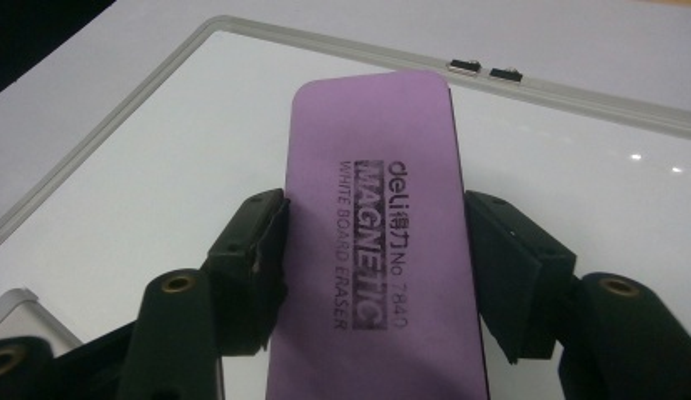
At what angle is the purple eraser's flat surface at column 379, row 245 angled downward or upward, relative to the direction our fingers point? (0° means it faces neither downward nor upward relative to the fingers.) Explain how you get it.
Normal (right, down, forward): (-0.14, -0.34, -0.93)
Fingers: (-0.03, -0.30, 0.96)
Result: 37 degrees upward
